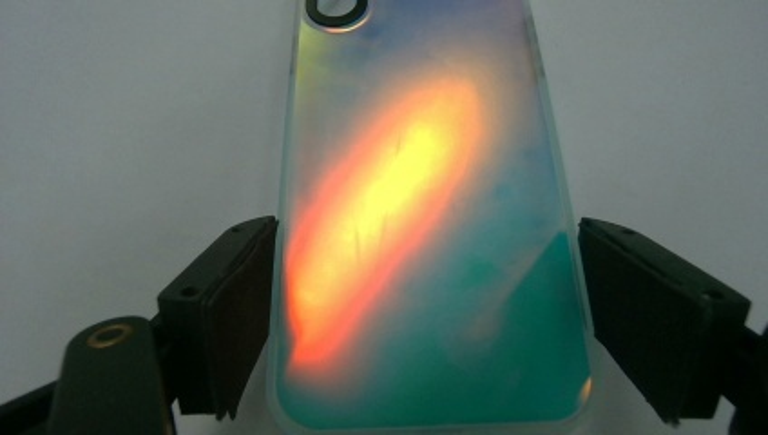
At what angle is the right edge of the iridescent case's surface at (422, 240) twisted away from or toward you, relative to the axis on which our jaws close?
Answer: 0°
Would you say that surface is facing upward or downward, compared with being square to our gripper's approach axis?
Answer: Upward
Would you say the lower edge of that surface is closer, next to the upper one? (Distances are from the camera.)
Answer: Yes
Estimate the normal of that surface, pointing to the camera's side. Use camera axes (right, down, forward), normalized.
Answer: [-0.01, -0.32, -0.95]
